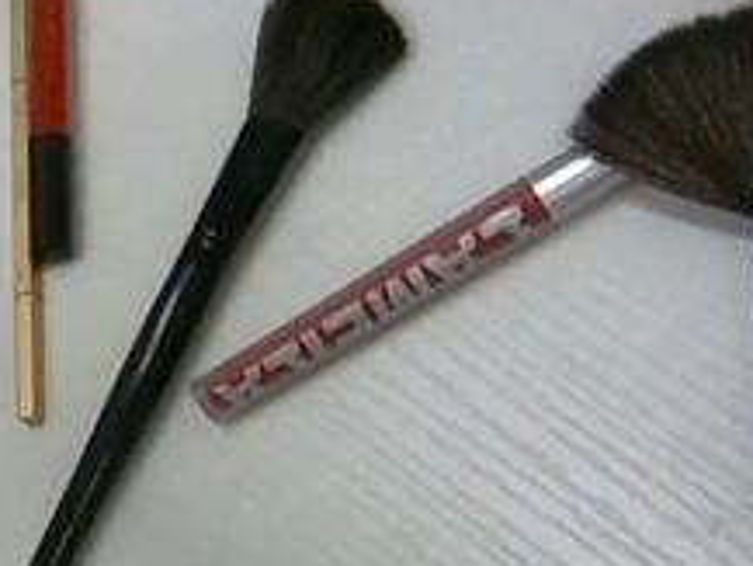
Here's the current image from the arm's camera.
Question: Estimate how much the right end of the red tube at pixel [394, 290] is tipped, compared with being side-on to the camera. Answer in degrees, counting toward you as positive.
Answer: 2

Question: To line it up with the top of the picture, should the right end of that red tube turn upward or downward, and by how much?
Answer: Turn it 31° downward.

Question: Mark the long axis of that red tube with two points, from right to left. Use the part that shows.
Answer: [616, 158] and [200, 406]

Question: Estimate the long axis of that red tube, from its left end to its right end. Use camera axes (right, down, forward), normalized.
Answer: (0.85, -0.53, -0.03)

